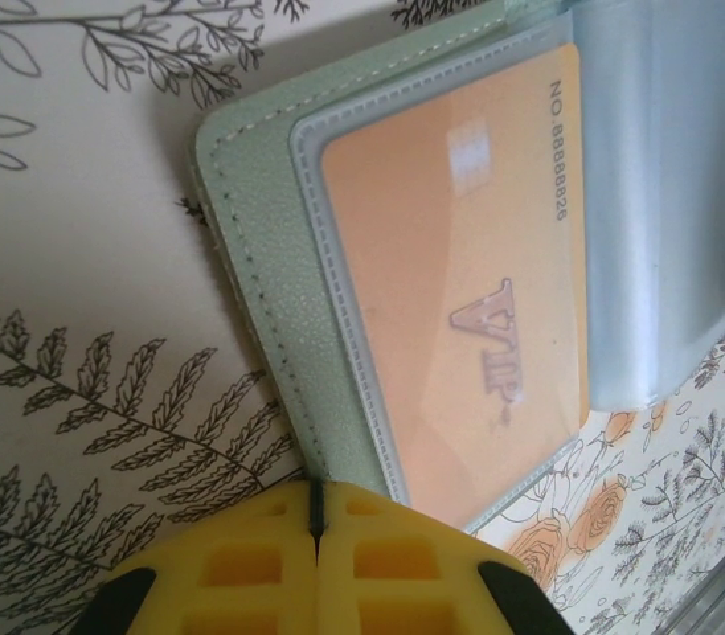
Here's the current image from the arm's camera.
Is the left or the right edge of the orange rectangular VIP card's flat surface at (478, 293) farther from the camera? Right
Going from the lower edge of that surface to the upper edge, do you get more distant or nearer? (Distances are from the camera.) Nearer
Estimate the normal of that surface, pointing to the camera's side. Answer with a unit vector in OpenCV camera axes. (0.60, 0.26, -0.76)
